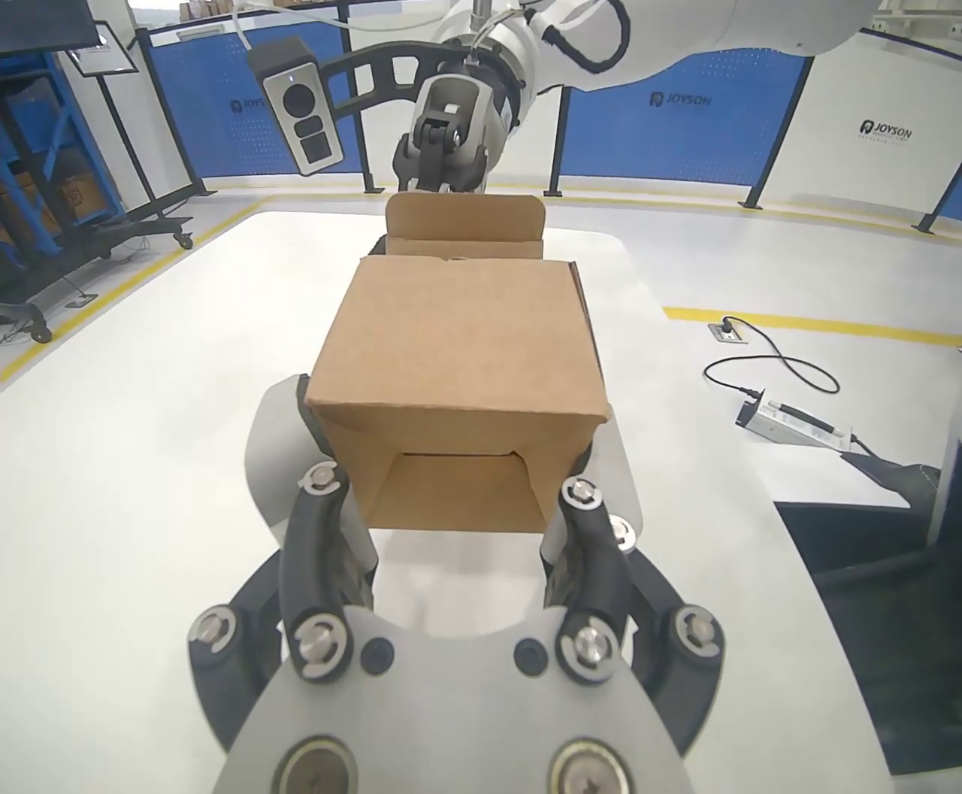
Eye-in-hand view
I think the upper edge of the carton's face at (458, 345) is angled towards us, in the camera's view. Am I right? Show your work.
Normal (right, down, forward): x=0.03, y=-0.64, z=-0.77
Result: No

